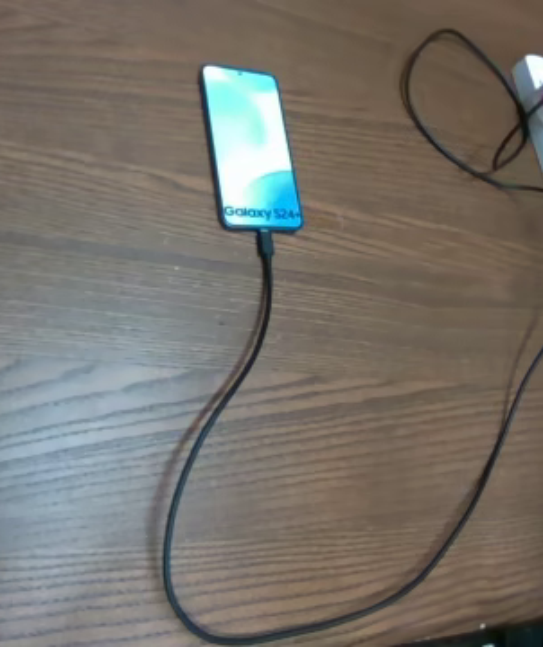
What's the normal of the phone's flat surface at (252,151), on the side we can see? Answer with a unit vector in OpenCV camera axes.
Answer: (0.43, -0.29, -0.86)
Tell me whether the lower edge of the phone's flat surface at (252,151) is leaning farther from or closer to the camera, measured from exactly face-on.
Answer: Closer to the camera
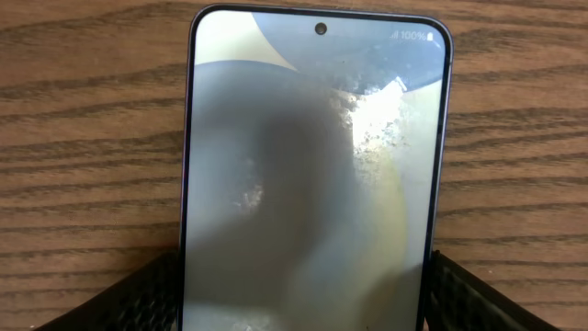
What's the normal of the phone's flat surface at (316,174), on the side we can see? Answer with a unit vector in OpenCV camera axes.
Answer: (-0.02, 0.07, -1.00)
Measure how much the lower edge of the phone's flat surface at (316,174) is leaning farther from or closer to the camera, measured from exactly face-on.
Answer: 5° farther from the camera
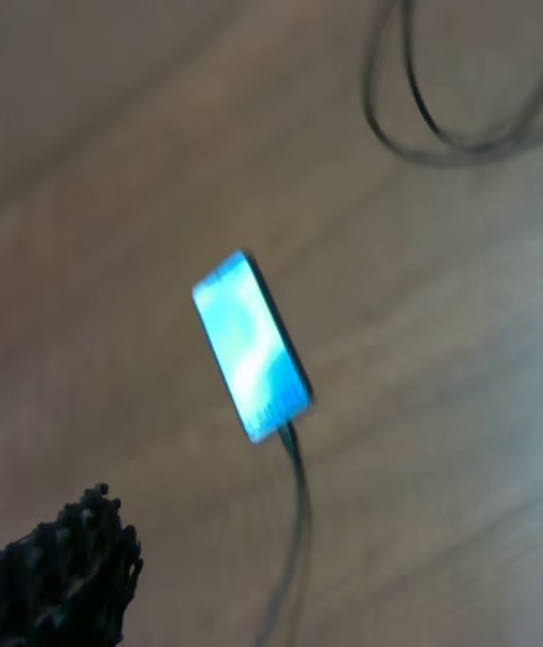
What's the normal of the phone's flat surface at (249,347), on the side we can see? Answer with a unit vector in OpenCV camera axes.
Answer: (-0.64, -0.11, -0.76)
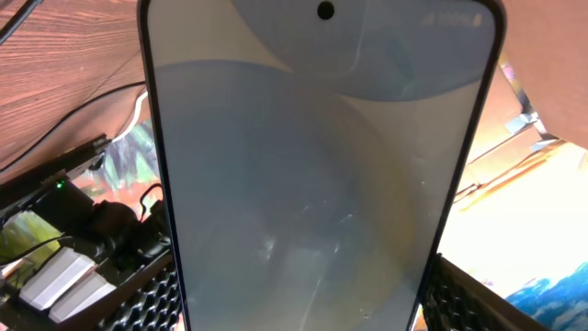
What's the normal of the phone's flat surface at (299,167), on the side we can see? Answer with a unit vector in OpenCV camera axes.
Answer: (-0.01, 0.38, -0.92)
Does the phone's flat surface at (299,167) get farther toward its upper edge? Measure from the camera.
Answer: No
